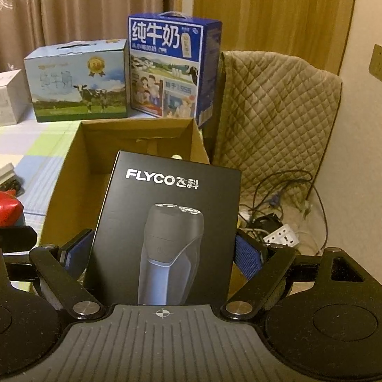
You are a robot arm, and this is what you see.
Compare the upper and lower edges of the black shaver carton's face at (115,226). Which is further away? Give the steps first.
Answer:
Normal (right, down, forward): (0.11, -0.36, -0.93)
Result: the upper edge
